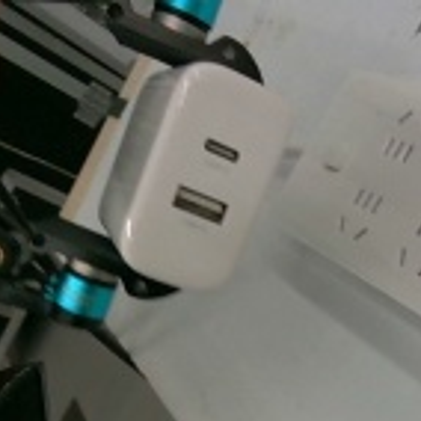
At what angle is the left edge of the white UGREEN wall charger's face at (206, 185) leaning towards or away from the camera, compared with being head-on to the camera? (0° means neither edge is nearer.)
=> Towards by 12 degrees.
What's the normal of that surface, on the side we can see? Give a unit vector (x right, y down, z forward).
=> (0.20, 0.17, -0.96)
